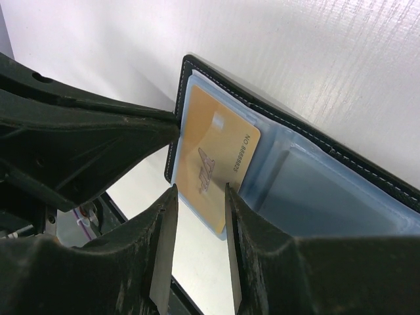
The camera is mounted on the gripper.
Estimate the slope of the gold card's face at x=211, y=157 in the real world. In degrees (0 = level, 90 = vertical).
2°

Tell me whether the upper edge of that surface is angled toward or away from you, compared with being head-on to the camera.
toward

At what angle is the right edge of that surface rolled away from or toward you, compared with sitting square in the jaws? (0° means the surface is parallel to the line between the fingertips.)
toward by 46°

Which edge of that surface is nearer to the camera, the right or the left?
right

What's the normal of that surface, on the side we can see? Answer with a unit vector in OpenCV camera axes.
(-0.72, 0.29, -0.63)

